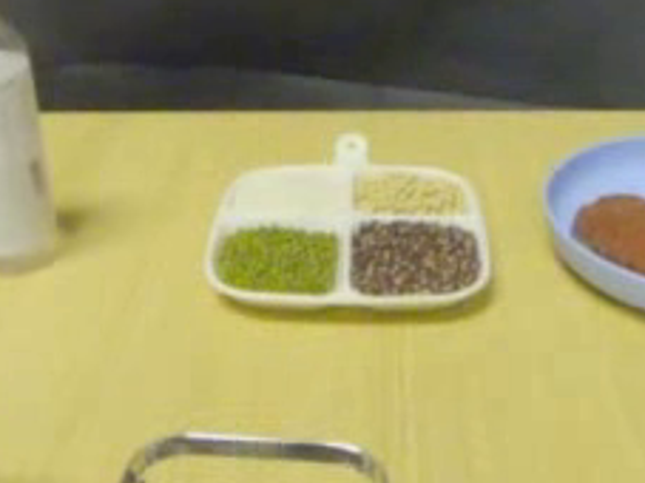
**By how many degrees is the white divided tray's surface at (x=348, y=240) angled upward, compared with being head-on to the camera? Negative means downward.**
56

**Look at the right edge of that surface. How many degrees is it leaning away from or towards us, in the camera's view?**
towards by 3°

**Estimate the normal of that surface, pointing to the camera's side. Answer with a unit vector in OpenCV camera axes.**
x=-0.05, y=-0.83, z=-0.55

